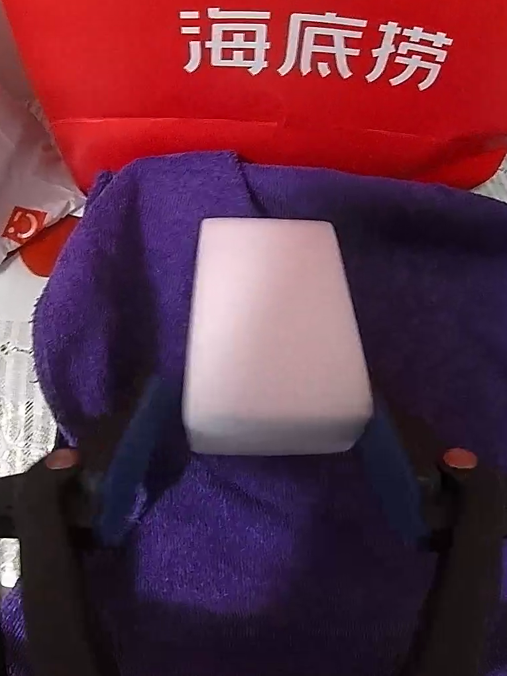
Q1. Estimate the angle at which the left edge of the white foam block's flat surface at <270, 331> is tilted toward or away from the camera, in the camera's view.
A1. toward by 4 degrees

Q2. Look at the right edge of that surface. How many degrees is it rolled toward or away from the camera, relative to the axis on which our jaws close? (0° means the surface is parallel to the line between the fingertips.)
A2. away by 1 degree

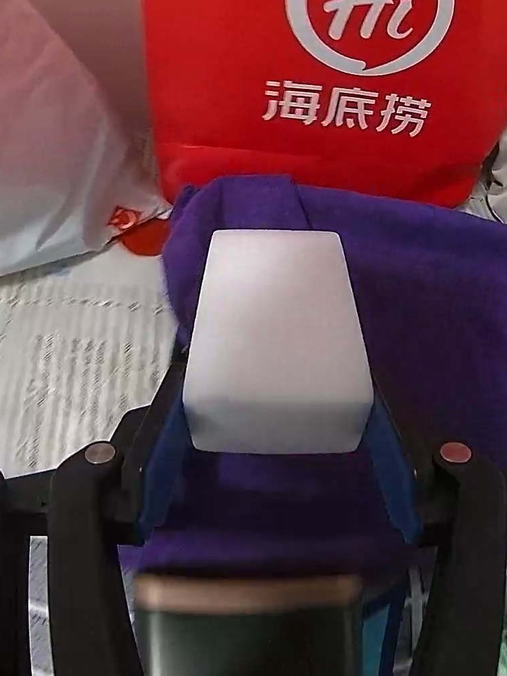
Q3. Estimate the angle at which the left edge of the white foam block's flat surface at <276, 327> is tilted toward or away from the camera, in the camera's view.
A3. toward by 2 degrees

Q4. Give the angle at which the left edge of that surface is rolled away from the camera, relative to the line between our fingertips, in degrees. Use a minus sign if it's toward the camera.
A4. -1

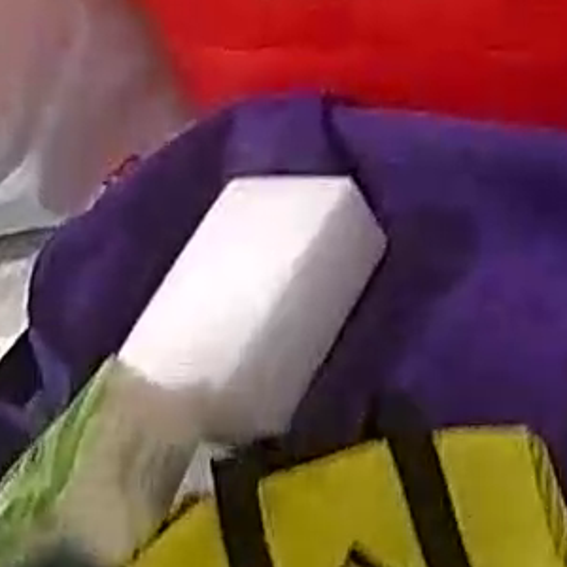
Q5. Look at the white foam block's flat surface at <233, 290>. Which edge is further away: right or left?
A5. left

